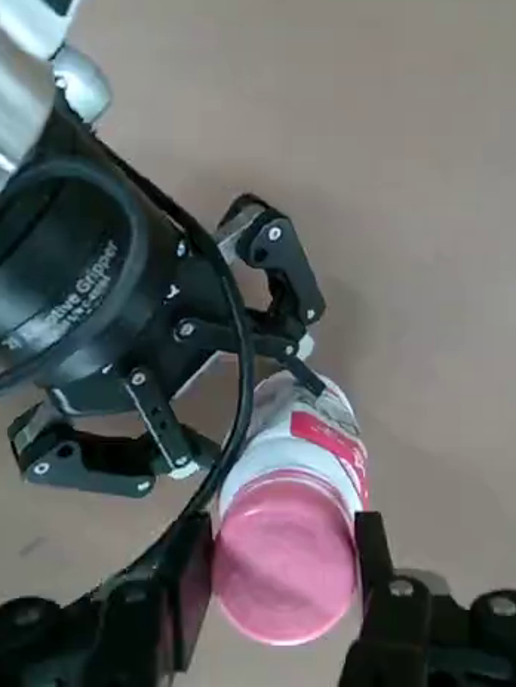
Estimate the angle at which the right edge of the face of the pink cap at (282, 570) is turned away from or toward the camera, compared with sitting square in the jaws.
0°
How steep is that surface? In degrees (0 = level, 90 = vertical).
10°
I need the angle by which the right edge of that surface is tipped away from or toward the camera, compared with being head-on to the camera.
toward by 4°
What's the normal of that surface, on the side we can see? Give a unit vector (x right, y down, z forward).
[-0.12, -0.08, -0.99]
